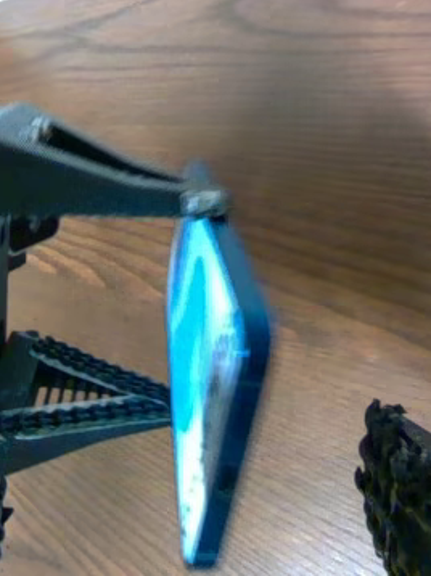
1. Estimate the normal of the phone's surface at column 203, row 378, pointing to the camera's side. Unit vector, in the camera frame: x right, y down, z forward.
(-0.97, -0.09, -0.22)
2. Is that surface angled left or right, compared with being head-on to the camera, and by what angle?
Left by 78°
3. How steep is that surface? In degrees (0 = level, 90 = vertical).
46°
